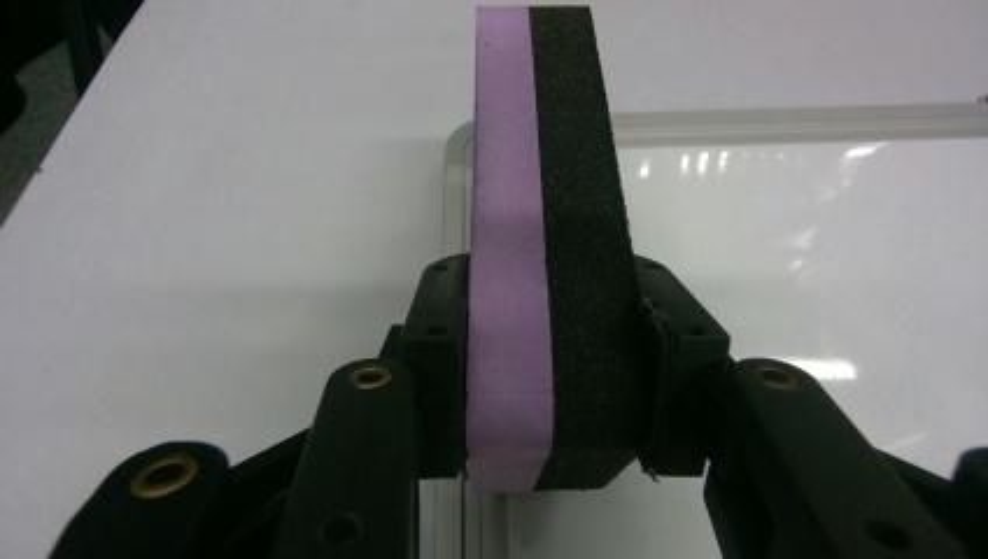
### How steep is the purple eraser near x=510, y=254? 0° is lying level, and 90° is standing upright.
10 deg

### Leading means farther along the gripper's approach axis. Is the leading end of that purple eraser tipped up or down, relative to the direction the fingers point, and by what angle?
50 deg up

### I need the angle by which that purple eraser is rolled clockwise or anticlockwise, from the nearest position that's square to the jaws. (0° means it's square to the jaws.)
0 deg

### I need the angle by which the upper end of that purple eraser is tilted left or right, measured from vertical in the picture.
1 deg left

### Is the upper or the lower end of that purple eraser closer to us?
lower

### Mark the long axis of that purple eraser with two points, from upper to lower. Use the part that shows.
x=506, y=7 and x=513, y=490

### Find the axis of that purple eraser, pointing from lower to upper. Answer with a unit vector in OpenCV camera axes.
x=0.00, y=-0.93, z=0.38

